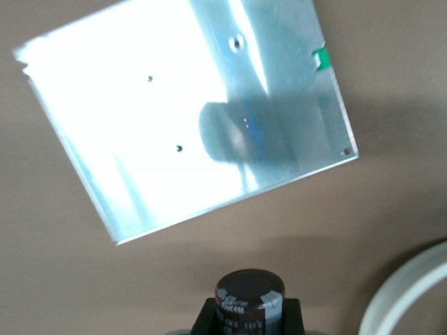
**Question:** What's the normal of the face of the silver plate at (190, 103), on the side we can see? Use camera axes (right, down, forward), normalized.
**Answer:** x=-0.13, y=0.14, z=-0.98

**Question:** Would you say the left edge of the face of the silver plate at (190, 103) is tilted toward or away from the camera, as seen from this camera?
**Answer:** away from the camera

